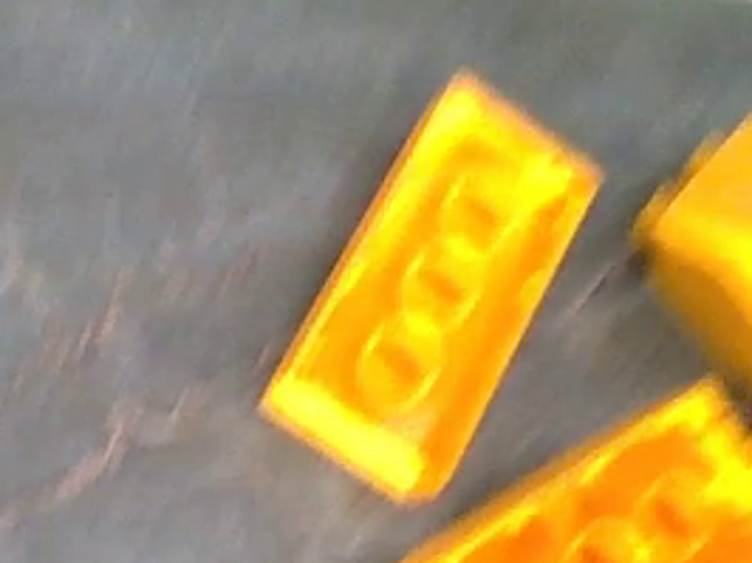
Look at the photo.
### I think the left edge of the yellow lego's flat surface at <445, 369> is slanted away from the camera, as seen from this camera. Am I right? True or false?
false

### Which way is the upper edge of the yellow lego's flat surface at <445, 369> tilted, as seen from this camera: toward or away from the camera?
away from the camera

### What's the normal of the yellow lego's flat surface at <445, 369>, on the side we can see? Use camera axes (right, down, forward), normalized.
x=0.39, y=-0.39, z=-0.83

